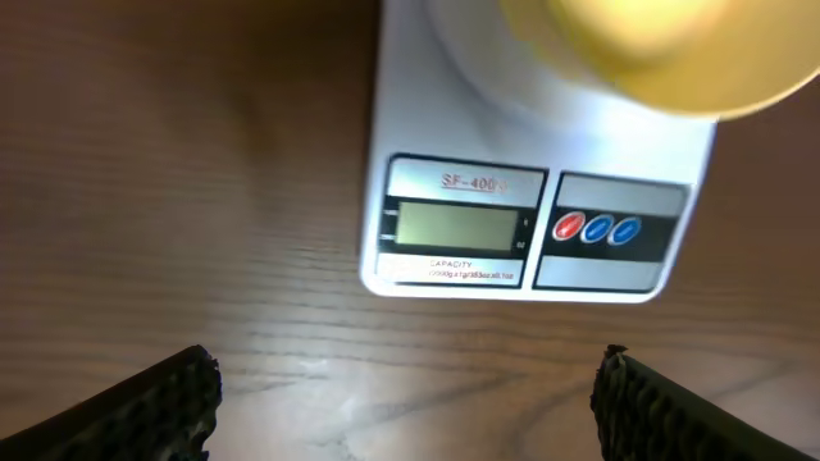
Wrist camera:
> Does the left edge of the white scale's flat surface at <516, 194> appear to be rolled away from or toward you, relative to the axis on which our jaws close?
toward me
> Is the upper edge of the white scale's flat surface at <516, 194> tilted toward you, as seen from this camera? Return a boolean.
true
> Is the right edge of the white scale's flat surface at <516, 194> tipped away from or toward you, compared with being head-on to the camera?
away from me
